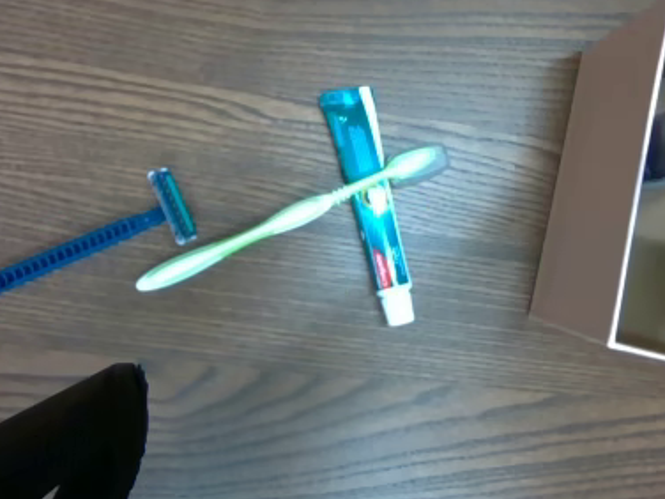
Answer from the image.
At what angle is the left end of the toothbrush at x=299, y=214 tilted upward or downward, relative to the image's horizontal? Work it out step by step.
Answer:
Ends: left x=137, y=287; right x=443, y=149
Result: down by 24°
